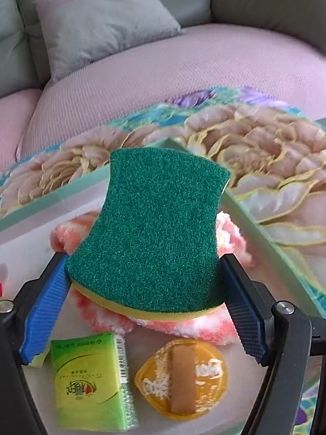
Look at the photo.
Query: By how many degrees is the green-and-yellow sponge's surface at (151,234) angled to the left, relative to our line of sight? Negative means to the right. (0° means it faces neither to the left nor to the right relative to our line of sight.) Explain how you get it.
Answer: Normal (right, down, forward): x=0.10, y=-0.51, z=-0.86
Result: -4
